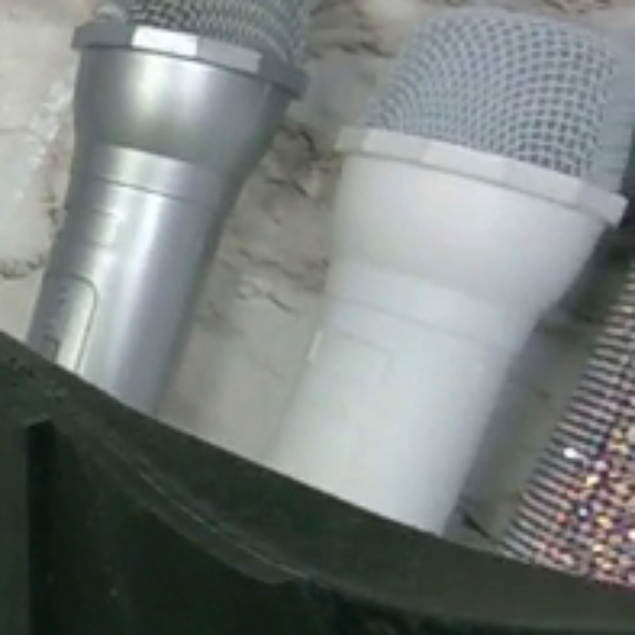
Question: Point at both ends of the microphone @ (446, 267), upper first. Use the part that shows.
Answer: (538, 17) and (358, 506)

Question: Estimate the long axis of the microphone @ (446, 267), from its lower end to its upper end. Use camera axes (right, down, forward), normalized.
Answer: x=0.31, y=-0.94, z=-0.16

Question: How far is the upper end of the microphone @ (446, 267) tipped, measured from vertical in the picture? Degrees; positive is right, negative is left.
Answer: 20

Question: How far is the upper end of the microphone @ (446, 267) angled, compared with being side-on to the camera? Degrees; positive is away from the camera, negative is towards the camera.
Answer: -6

